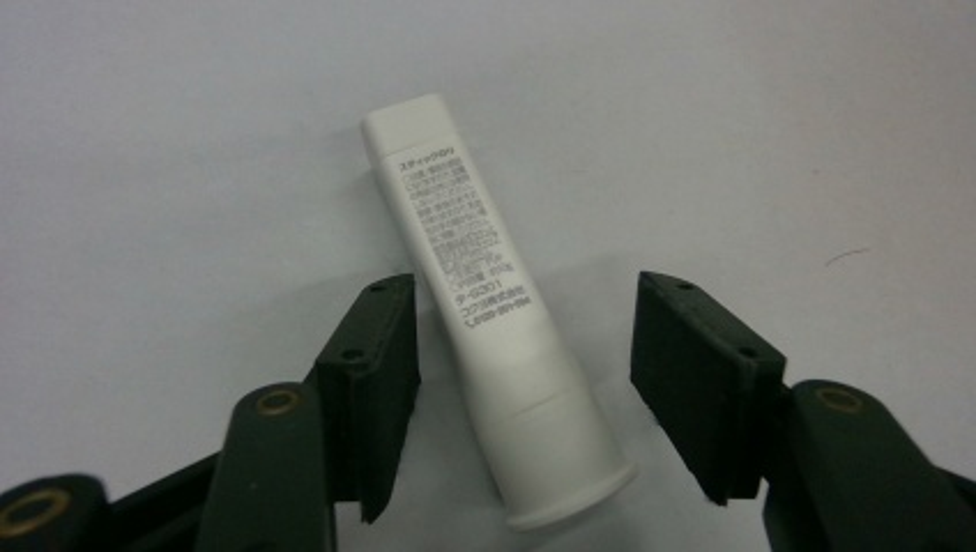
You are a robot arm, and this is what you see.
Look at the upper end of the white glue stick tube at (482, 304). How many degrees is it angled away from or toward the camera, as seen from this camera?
16 degrees away
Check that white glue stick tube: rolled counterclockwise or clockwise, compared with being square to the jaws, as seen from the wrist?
Counterclockwise
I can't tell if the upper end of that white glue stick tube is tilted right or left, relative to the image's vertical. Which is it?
Left
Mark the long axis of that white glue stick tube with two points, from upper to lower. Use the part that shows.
(396, 103) and (573, 513)
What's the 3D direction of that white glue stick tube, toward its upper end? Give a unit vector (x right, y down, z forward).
x=-0.39, y=-0.88, z=0.28
